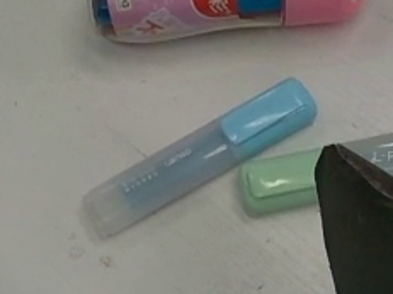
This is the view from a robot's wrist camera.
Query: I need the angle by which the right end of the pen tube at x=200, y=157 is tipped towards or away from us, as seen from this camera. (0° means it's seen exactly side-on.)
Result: 3 deg towards us
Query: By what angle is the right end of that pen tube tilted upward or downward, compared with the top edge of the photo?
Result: 30 deg upward
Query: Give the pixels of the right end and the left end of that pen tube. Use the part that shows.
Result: x=310, y=94 and x=90, y=220
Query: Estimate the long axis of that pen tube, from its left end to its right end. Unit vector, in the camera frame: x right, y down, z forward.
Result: (0.87, -0.50, -0.04)
